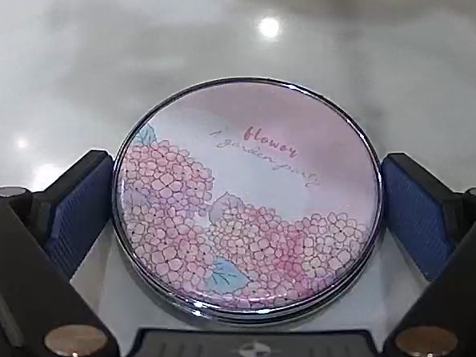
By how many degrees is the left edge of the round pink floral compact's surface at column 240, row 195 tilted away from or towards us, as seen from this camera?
1° away from us
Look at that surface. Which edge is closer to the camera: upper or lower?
the lower edge
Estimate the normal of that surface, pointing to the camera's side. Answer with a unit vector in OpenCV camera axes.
[-0.02, -0.39, -0.92]
